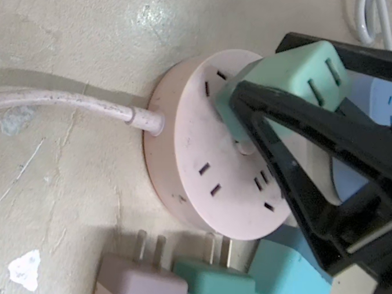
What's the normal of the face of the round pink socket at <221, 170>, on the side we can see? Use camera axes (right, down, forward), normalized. (0.58, -0.02, -0.82)
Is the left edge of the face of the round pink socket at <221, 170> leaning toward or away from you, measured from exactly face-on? Toward.
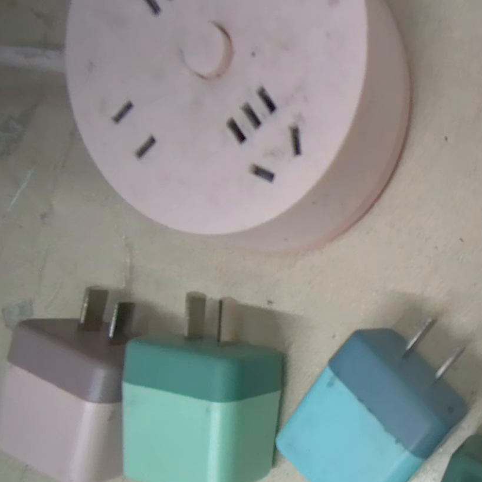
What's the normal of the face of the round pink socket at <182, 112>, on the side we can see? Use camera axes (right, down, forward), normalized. (-0.68, -0.13, -0.72)
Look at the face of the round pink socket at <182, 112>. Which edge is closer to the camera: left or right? Right.
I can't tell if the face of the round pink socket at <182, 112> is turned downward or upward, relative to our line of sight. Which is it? Up.
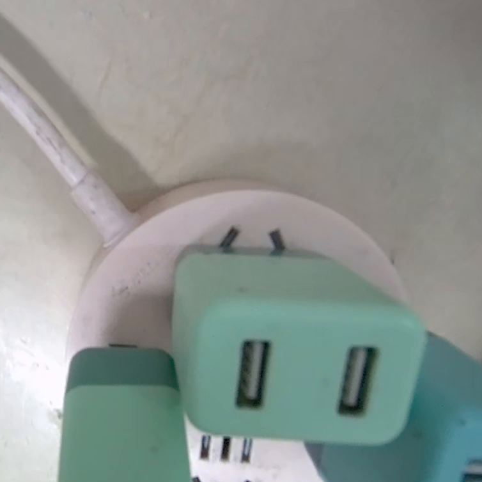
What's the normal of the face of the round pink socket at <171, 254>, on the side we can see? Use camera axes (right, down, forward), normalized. (0.22, 0.17, -0.96)
